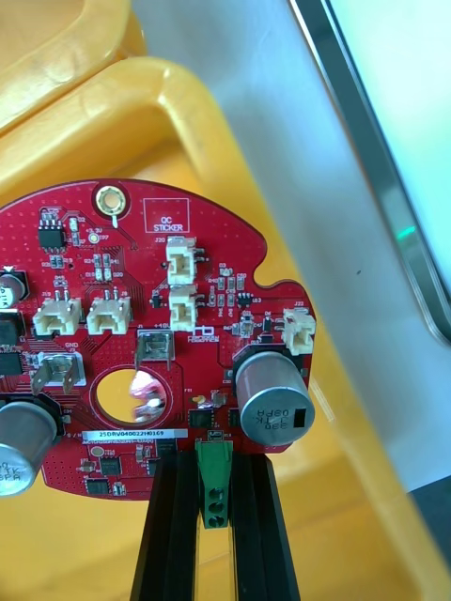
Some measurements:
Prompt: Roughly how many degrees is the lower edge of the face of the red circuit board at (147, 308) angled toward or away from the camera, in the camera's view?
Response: 23 deg away

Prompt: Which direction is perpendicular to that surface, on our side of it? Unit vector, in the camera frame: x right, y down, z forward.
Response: x=0.08, y=0.37, z=-0.93

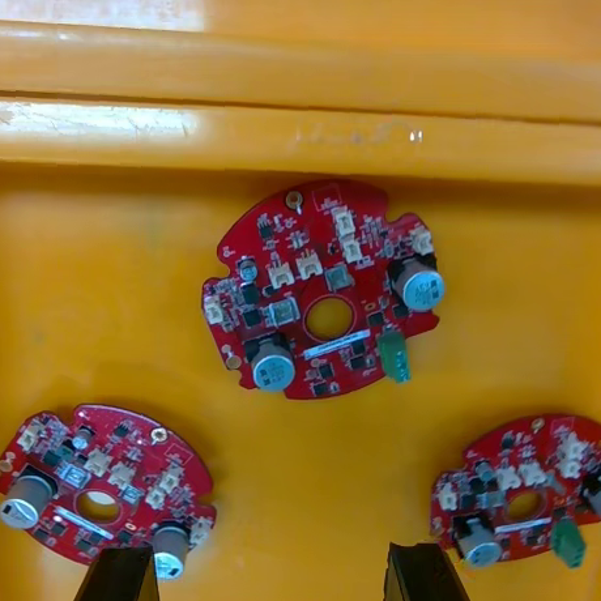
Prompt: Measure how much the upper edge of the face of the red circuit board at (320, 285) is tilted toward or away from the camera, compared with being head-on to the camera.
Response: 22 deg toward

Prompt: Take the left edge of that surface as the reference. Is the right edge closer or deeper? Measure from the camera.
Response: deeper

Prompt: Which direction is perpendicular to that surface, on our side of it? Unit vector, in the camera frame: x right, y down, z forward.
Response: x=0.16, y=0.39, z=-0.91

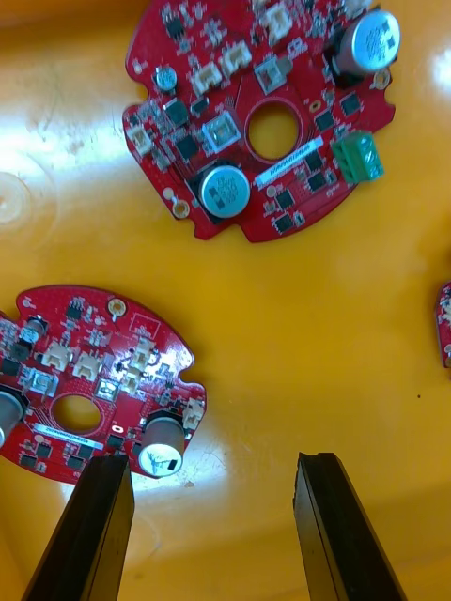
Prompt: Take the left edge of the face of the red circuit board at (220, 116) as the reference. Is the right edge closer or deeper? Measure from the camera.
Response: deeper

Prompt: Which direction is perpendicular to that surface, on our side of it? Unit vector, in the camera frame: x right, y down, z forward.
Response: x=0.19, y=0.36, z=-0.92

